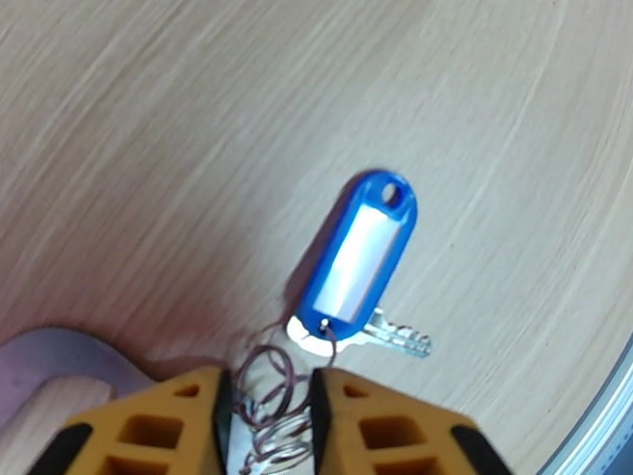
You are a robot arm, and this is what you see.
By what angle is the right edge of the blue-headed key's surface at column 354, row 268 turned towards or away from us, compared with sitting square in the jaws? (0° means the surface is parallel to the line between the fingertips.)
Away from us by 12°.
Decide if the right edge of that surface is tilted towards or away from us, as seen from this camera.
Away from us.
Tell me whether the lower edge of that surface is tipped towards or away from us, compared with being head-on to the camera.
Away from us.
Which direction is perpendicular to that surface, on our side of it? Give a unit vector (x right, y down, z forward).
(0.32, 0.22, -0.92)
